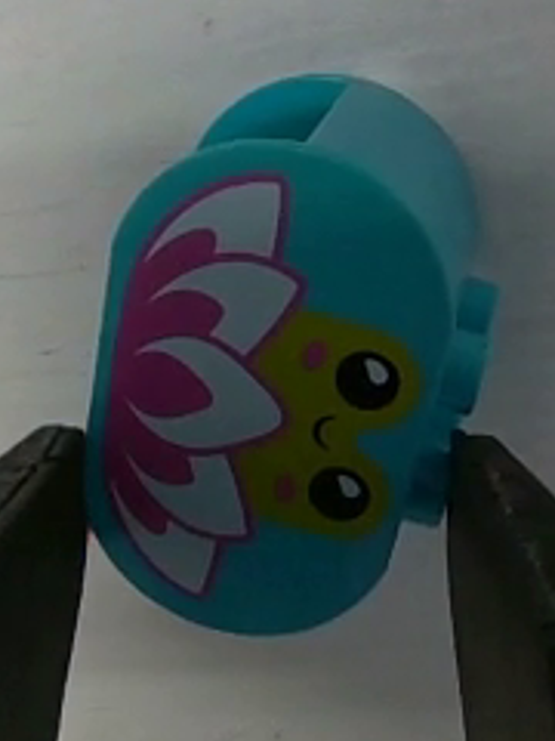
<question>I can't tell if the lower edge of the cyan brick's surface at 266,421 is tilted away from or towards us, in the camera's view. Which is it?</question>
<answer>away</answer>
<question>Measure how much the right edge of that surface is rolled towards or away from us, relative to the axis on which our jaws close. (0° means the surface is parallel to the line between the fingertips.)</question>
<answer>8° towards</answer>
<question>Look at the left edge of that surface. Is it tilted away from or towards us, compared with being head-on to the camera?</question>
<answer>away</answer>
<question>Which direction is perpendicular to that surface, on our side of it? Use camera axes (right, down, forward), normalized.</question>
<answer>[-0.17, 0.38, -0.91]</answer>
